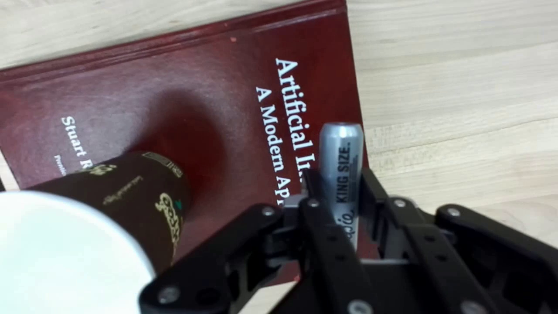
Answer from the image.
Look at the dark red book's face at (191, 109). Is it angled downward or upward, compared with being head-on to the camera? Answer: down
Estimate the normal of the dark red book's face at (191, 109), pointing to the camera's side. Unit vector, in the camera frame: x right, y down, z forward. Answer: (0.03, 0.30, -0.95)
